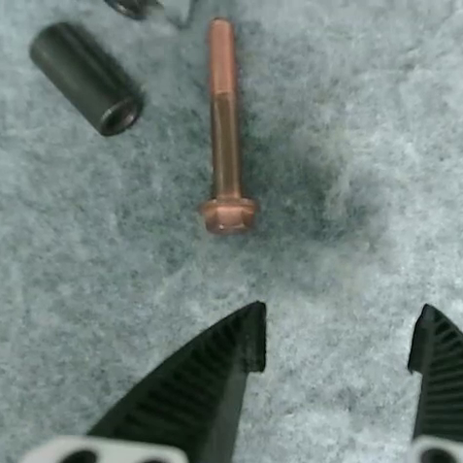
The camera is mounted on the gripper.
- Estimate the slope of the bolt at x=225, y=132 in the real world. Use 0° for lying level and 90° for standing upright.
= 5°.
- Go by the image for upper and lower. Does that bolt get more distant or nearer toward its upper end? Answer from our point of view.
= More distant.
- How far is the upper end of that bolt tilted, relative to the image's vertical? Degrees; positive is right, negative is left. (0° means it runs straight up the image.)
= -2
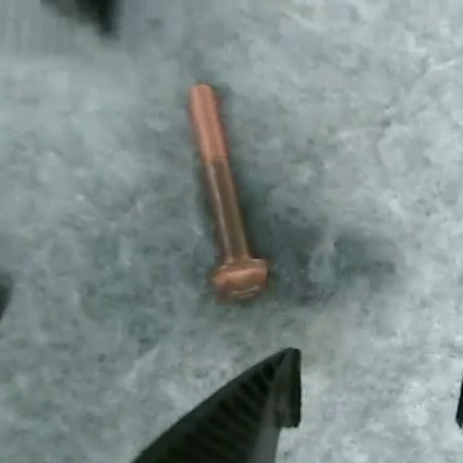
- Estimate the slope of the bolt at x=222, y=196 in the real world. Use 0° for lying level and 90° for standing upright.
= 2°.
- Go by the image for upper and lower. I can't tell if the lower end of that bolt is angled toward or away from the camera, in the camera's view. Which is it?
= Toward.
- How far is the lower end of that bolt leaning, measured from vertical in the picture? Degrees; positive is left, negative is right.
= -13
